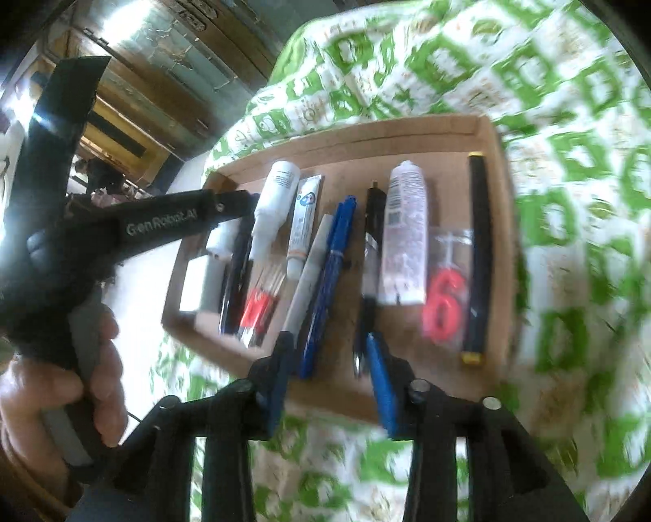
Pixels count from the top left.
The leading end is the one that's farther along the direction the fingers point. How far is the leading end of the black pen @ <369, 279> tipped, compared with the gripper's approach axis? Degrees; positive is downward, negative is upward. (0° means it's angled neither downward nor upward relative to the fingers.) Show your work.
Ends: upper <377, 181>; lower <356, 377>
Axis, lower to upper (right, down, forward): [0.15, -0.95, 0.28]
Fingers: [0.01, -0.19, 0.98]
Result: -62
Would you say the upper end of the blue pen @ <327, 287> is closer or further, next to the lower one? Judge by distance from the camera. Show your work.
Ends: upper <351, 195>; lower <303, 378>
Axis, lower to upper (right, down, forward): [0.25, -0.94, 0.23]
Result: further
